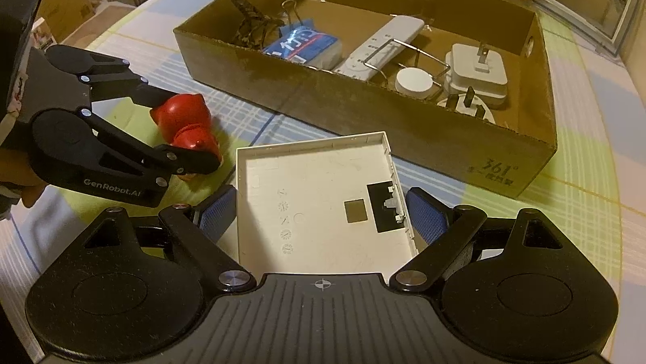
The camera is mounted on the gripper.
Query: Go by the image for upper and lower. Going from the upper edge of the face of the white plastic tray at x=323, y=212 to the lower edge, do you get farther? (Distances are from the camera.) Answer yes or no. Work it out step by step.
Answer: Normal (right, down, forward): [0.02, -0.39, -0.92]
Result: no
